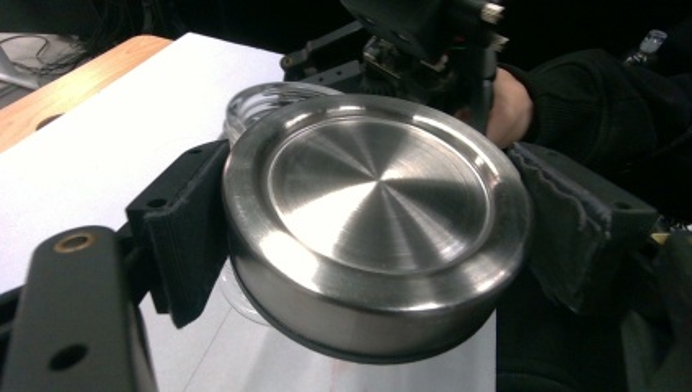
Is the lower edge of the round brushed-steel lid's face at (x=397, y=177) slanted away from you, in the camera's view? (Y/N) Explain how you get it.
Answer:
Normal (right, down, forward): x=0.09, y=-0.63, z=-0.77
Result: N
